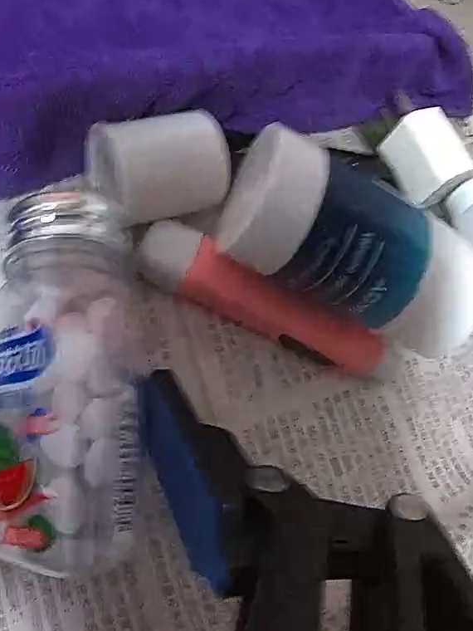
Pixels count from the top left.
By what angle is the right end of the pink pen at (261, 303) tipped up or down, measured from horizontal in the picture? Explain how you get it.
Ends: right (379, 366); left (141, 243)
Result: 27 deg down
